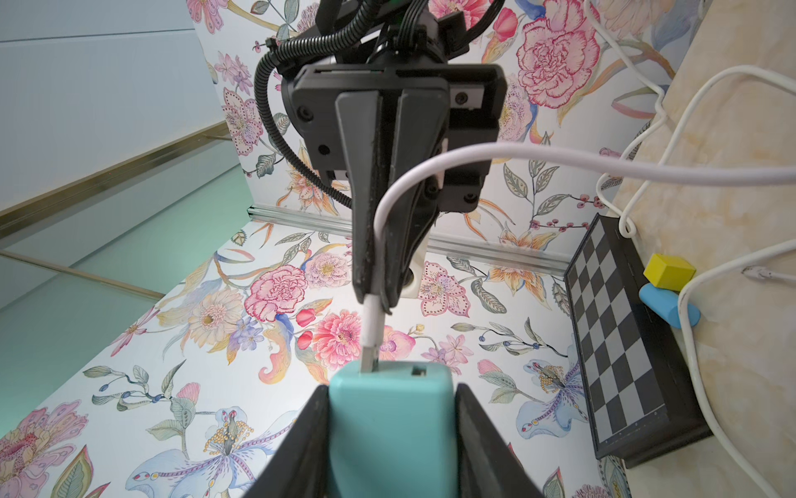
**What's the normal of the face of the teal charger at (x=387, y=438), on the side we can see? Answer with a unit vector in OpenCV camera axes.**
[-0.12, -0.02, -0.99]

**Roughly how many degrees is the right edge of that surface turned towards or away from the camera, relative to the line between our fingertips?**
Towards by 7°.

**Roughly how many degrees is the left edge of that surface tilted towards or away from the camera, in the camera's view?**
Away by 10°.

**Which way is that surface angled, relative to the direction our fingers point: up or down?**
Up.

